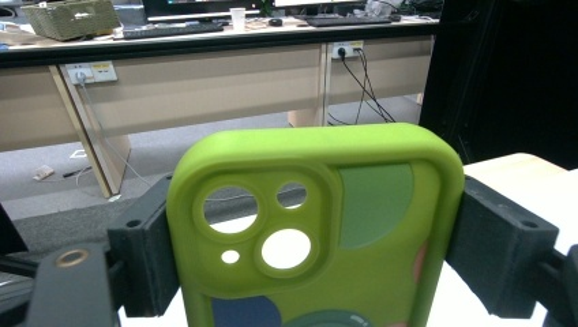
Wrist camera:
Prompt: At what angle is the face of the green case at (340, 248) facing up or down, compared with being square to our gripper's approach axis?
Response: Down by 5 degrees

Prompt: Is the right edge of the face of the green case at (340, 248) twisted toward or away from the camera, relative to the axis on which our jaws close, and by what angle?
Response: Away by 7 degrees

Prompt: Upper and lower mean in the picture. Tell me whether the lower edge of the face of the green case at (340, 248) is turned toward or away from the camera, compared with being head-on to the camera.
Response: Away

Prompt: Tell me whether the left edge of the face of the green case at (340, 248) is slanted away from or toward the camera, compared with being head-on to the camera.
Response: Toward

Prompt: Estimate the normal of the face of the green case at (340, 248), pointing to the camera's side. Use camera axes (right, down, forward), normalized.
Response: [0.12, 0.37, -0.92]

